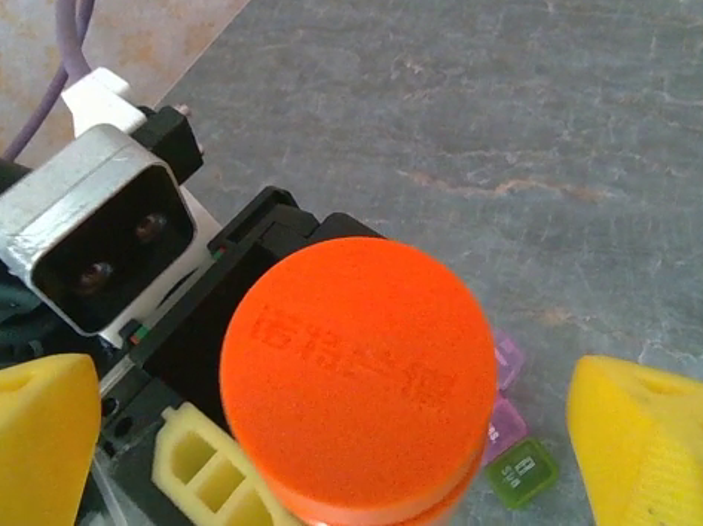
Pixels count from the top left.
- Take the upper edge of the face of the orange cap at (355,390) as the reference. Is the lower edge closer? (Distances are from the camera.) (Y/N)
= Y
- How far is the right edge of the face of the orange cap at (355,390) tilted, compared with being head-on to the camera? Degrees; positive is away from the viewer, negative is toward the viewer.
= 0
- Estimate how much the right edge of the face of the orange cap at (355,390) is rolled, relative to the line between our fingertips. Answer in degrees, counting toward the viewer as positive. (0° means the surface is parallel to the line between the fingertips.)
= 2
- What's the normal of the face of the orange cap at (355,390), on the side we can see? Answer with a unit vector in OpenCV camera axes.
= x=-0.01, y=-0.44, z=-0.90
